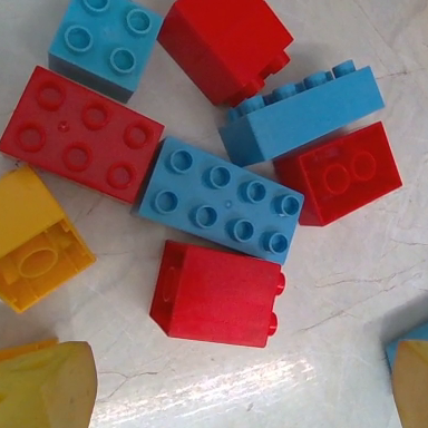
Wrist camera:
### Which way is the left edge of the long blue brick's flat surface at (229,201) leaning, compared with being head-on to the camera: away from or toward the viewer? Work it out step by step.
Normal (right, down, forward): x=0.34, y=-0.01, z=-0.94
Result: Toward.

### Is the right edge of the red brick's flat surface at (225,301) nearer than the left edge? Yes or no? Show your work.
Normal (right, down, forward): x=0.34, y=0.00, z=-0.94
Result: No.

